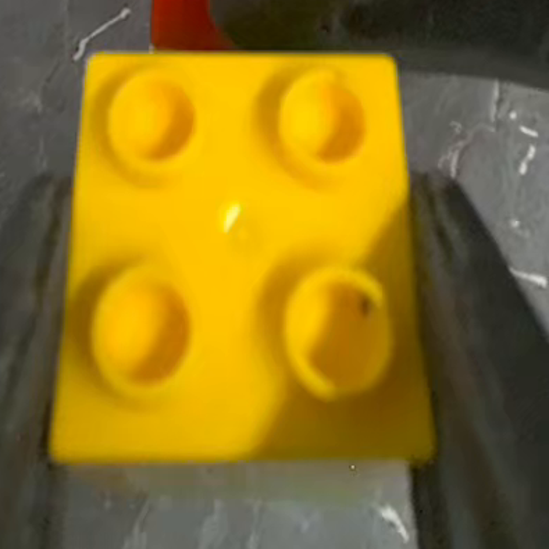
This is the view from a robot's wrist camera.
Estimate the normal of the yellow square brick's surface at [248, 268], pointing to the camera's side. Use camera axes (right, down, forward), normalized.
(0.05, -0.18, -0.98)

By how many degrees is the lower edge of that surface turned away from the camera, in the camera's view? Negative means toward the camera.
-11

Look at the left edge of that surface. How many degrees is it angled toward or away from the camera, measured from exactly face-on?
toward by 2°

